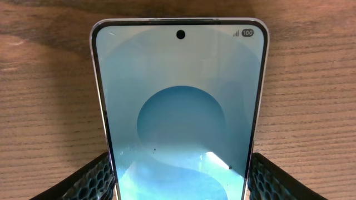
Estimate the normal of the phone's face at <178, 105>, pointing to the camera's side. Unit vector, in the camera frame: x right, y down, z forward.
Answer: [0.04, 0.34, -0.94]
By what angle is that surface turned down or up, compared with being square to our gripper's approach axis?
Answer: 6° up
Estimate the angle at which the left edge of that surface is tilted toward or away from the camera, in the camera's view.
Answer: 2° toward the camera
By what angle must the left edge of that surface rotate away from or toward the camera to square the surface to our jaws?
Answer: turn it 3° away from the camera
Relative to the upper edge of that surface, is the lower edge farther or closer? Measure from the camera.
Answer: farther
